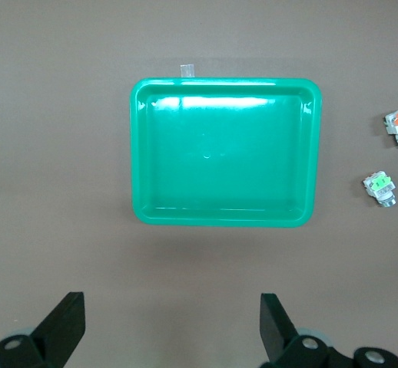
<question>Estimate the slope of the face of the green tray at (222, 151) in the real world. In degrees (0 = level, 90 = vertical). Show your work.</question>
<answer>Normal (right, down, forward): x=-0.02, y=0.20, z=-0.98
Up: x=-0.03, y=0.20, z=-0.98
Result: 0 degrees</answer>
